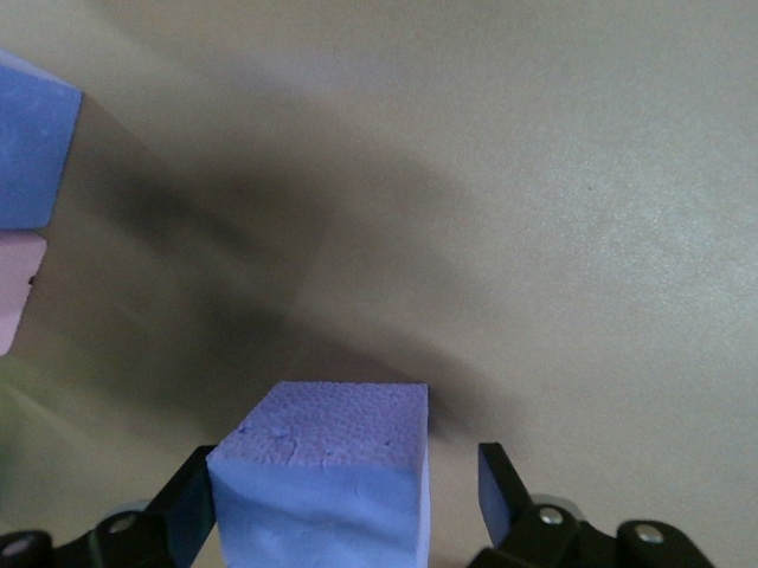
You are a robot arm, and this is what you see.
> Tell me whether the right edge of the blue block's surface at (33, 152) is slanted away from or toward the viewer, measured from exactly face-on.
away
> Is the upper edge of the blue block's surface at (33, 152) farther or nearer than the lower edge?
nearer
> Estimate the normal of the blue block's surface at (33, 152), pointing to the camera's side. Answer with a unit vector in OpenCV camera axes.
(0.89, 0.44, -0.08)
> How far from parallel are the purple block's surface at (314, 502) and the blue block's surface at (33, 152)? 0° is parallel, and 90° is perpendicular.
87 degrees
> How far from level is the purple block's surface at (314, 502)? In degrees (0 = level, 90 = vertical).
3 degrees
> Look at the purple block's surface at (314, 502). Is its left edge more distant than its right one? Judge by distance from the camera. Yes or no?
yes
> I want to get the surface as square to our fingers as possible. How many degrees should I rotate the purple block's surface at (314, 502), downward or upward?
turn it up by 3 degrees
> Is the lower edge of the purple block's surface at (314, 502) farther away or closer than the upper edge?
farther away
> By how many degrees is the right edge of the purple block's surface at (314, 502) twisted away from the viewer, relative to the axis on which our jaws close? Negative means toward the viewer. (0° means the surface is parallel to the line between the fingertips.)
-7
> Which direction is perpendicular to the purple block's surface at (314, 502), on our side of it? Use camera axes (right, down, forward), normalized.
(-0.12, 0.17, -0.98)
